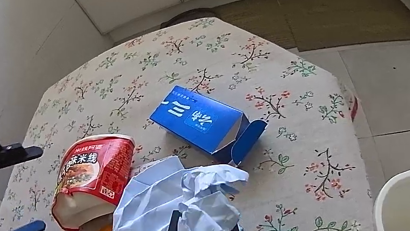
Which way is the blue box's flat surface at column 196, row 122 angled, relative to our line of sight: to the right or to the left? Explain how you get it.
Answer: Normal (right, down, forward): [-0.35, -0.58, -0.74]
Result: Left
